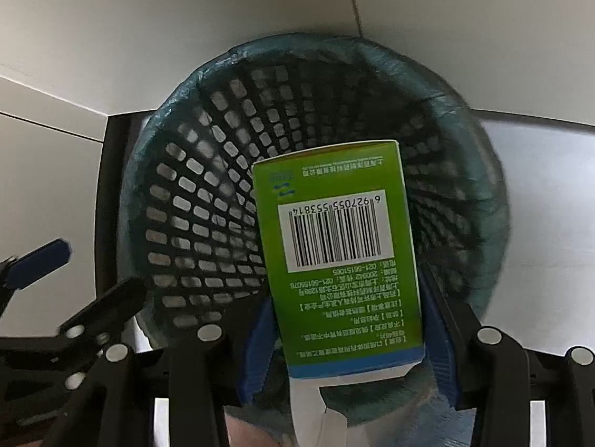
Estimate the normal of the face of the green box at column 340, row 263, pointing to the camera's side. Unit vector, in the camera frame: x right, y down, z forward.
(-0.14, 0.03, -0.99)
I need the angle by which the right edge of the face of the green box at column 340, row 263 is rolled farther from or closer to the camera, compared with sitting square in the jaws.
Farther by 2°.
